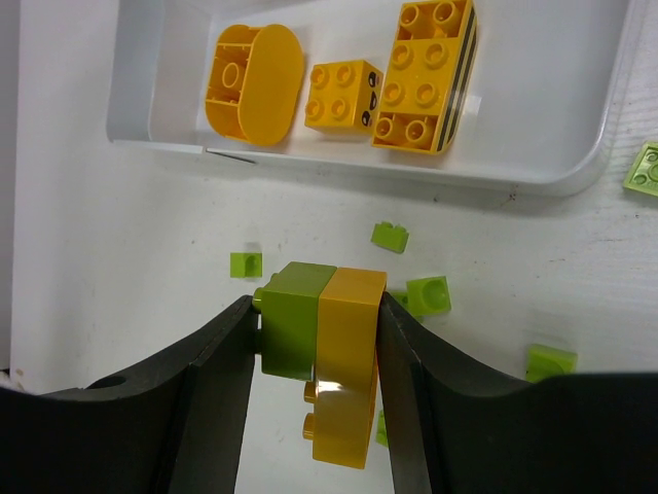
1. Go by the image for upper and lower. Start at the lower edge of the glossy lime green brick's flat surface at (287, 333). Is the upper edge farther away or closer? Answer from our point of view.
Closer.
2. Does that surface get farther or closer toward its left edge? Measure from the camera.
Farther.
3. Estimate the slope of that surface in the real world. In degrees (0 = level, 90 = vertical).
29 degrees.
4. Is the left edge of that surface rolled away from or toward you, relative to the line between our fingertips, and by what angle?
13 degrees away.
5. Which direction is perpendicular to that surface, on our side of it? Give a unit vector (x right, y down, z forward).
(-0.23, 0.25, -0.94)
